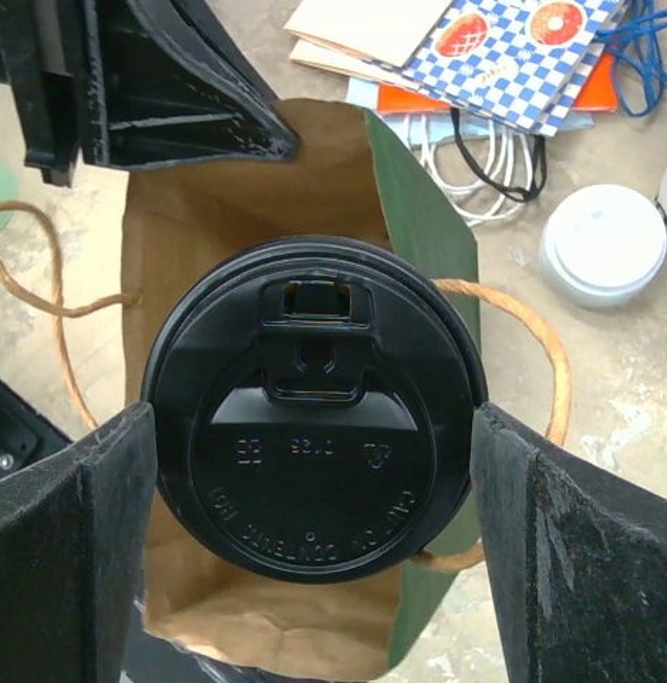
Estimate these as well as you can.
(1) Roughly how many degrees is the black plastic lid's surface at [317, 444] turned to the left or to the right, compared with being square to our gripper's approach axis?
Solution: 0 degrees
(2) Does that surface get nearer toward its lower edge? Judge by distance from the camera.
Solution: no
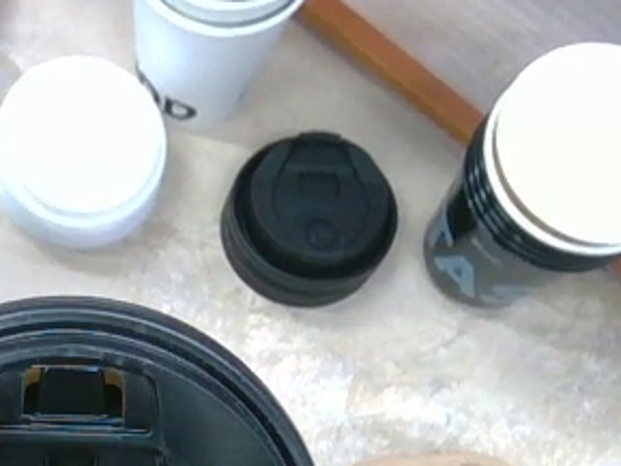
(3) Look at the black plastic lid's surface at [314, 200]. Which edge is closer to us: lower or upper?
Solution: lower
